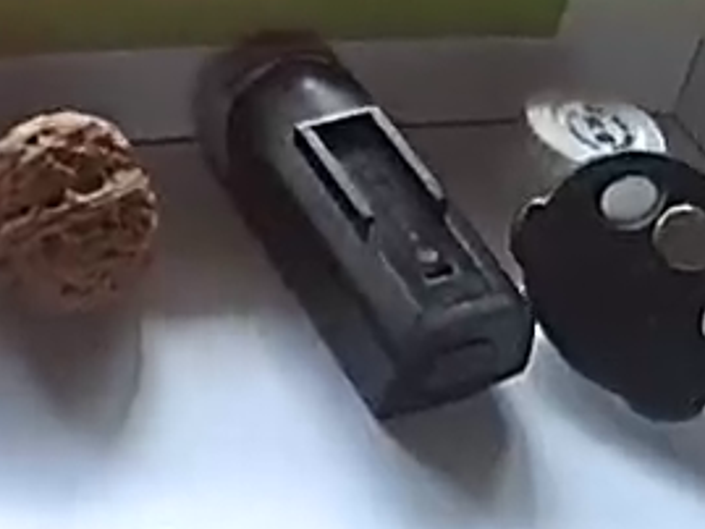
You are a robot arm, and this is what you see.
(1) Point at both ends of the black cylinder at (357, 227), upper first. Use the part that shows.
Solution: (239, 51) and (473, 405)
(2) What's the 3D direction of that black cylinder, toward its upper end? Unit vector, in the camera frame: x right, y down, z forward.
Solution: x=-0.46, y=-0.71, z=0.53
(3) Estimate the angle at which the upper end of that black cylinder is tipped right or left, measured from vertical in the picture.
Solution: 33 deg left.
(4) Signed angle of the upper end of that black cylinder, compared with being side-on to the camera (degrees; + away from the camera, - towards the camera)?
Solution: 33
